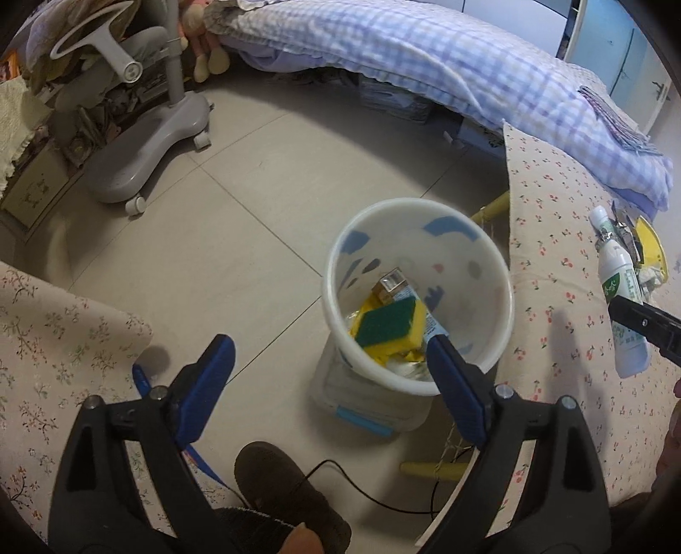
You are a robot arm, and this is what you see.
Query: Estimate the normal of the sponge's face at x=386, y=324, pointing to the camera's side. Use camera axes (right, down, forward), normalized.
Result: [-0.74, -0.52, -0.42]
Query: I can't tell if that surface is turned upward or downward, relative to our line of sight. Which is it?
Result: Upward.
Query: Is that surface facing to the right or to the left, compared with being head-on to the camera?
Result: To the left.
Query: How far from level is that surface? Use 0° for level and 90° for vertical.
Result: 55°.
